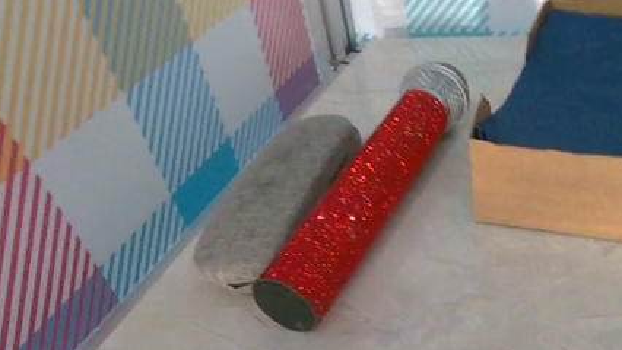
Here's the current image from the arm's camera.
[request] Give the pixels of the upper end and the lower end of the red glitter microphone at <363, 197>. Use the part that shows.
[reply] <455, 68> and <275, 321>
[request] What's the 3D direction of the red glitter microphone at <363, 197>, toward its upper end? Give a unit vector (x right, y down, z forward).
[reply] x=0.49, y=-0.59, z=0.64
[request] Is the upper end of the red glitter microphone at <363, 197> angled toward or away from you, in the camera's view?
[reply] Away
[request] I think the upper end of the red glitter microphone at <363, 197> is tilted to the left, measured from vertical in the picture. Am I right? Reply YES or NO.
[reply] NO
